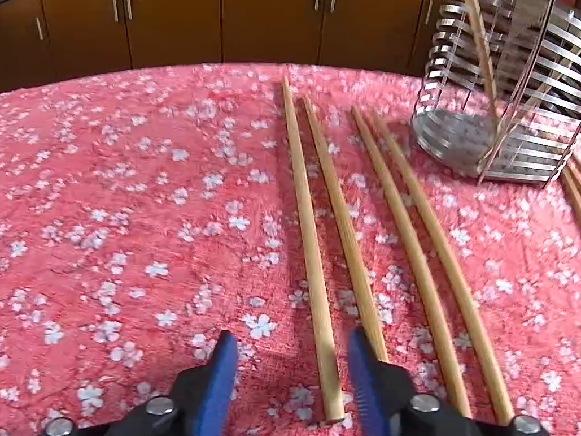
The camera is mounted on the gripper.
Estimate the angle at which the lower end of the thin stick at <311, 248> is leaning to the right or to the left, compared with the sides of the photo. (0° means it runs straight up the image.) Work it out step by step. Ends: lower <335, 421>; upper <284, 77>
Result: Right by 8 degrees
